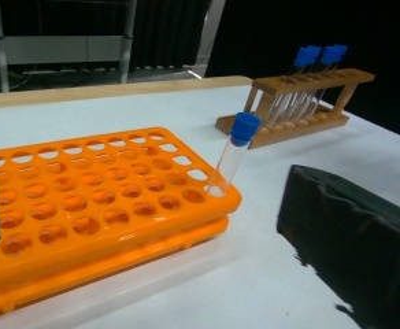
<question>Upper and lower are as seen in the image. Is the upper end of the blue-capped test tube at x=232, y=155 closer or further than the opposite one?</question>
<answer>Closer.</answer>
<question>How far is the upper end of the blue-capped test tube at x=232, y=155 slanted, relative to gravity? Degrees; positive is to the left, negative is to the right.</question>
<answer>-1</answer>
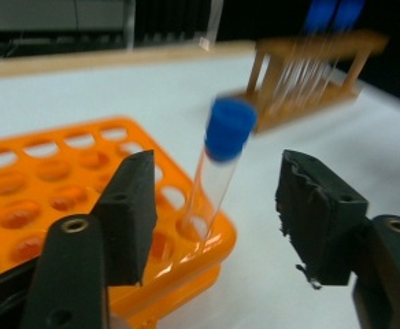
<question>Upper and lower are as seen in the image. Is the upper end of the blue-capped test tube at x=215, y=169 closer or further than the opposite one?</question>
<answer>Closer.</answer>
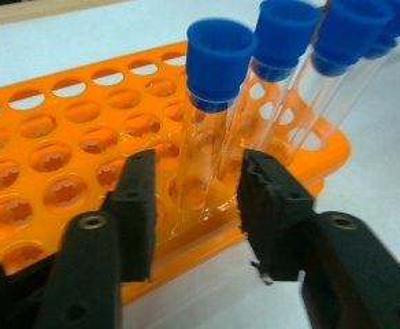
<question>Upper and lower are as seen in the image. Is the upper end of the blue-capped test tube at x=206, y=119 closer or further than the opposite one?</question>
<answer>Closer.</answer>
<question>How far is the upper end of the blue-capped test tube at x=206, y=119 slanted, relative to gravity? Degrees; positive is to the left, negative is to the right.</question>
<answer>-1</answer>
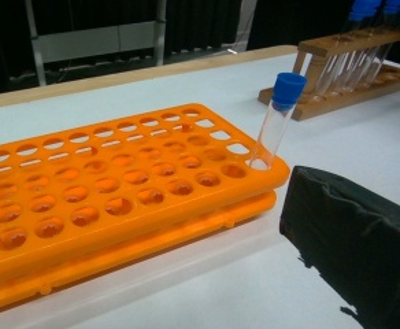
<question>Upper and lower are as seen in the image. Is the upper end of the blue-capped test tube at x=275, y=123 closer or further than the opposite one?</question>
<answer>Closer.</answer>
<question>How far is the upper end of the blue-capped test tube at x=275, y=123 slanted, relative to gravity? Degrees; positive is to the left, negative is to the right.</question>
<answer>-1</answer>
